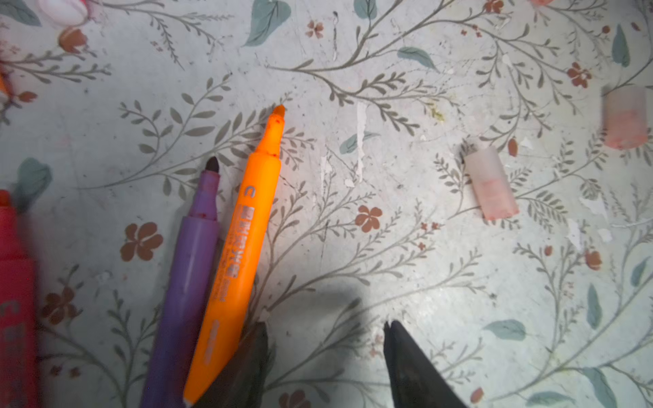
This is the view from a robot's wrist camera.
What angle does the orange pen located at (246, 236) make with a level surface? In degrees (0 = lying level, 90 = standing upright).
4 deg
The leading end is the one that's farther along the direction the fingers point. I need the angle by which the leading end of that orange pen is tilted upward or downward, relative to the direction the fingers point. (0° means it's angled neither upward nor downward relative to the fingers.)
49 deg upward
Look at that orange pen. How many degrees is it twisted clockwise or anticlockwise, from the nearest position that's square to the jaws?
15 deg clockwise
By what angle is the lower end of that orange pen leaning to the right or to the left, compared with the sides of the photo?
15 deg to the left
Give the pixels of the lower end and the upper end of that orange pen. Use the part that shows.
(203, 403) and (280, 104)
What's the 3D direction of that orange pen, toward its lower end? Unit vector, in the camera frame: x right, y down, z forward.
x=-0.19, y=0.95, z=-0.24
